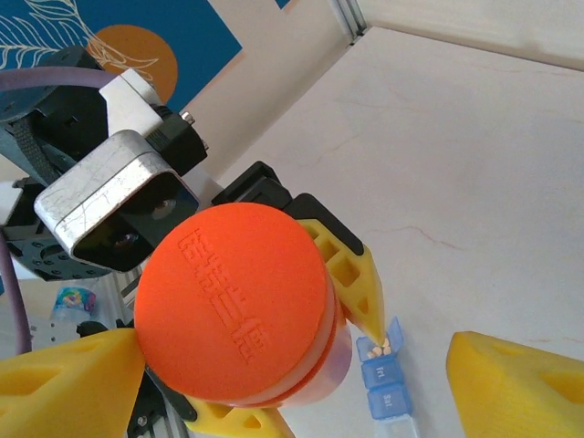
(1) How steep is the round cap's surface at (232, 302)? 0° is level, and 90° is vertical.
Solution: 25 degrees
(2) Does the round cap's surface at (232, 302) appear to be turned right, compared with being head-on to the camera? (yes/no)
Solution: no
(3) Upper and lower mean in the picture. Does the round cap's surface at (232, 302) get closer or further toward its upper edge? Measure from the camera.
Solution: further
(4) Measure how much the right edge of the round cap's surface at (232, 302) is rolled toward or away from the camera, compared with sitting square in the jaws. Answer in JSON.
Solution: {"direction": "toward", "degrees": 8}
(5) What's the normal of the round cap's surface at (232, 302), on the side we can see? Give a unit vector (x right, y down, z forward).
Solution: x=-0.13, y=-0.38, z=-0.91
